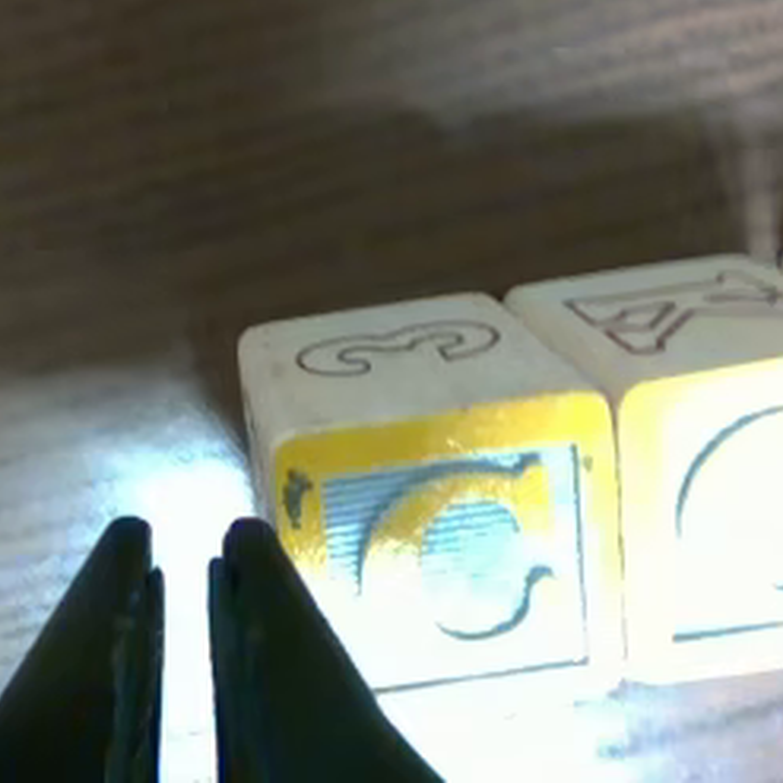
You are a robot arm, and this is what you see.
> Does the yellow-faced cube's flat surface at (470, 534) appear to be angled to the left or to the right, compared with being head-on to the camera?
Right.
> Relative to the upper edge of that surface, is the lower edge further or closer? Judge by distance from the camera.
Further.
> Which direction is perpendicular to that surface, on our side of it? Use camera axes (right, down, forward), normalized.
x=0.22, y=0.31, z=-0.92
